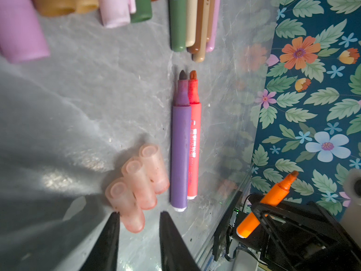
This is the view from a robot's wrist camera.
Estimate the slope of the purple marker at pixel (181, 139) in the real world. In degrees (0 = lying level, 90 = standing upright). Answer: 1°
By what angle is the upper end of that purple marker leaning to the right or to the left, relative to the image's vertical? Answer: 2° right
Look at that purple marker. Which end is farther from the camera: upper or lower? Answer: lower
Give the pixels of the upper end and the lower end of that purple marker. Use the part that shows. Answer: (183, 70) and (177, 211)
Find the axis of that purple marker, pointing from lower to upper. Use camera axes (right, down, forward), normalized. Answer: x=0.04, y=-0.96, z=-0.29
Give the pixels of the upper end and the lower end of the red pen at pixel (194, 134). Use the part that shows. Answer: (195, 70) and (193, 199)
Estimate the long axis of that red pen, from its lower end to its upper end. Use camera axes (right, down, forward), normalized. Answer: x=-0.01, y=-0.94, z=-0.33
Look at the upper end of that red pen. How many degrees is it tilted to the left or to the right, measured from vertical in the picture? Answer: 1° right
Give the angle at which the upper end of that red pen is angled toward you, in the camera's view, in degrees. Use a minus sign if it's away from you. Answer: 22
